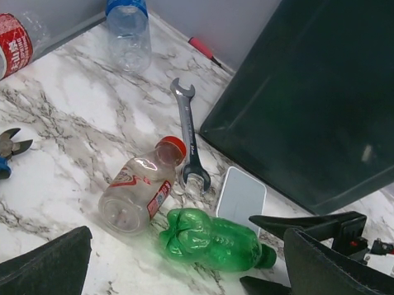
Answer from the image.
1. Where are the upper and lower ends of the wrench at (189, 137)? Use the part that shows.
(180, 77) and (197, 194)
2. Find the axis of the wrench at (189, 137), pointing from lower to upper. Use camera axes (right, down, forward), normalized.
[-0.12, -0.78, 0.62]
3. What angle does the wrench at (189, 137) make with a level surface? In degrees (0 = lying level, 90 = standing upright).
1 degree
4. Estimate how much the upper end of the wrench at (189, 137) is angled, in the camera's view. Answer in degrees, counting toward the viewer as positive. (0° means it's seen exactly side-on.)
-42
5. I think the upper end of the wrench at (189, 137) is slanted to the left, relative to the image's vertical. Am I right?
yep
